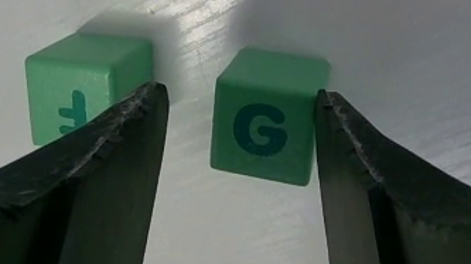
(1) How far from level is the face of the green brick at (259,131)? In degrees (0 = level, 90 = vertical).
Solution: 4°.
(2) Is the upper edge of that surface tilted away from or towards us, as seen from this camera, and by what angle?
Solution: Towards us by 25°.
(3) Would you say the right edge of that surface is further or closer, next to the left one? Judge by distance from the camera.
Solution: Closer.
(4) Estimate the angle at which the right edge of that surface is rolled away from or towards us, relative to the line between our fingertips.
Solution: Towards us by 8°.
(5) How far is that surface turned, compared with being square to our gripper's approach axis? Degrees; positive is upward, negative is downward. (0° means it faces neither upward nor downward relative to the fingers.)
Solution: 35
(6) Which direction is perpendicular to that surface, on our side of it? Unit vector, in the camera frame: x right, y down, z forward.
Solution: [-0.19, 0.42, -0.89]
